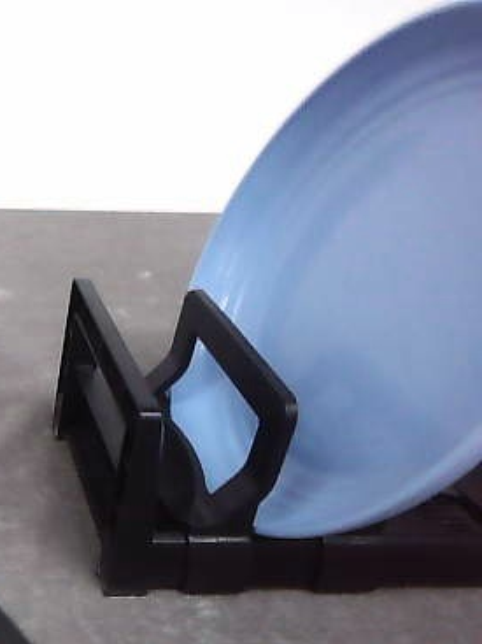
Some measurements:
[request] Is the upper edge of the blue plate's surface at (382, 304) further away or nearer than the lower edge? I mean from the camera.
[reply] further away
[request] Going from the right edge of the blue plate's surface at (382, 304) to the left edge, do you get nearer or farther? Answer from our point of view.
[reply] farther
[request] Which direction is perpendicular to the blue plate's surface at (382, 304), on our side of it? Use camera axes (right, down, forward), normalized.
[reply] x=-0.79, y=-0.32, z=-0.52
